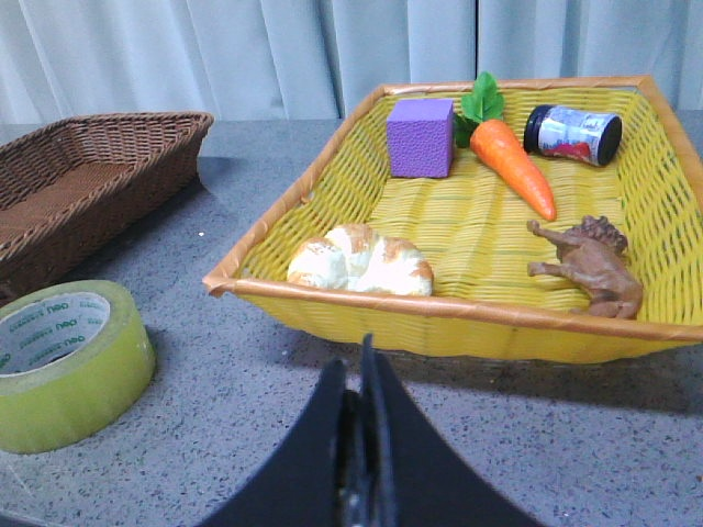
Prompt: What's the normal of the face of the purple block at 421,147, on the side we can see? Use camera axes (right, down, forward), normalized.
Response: [-0.25, 0.59, -0.77]

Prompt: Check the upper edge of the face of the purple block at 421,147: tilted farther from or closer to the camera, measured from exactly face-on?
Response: closer to the camera

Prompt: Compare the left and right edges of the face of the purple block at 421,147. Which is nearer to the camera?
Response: the right edge

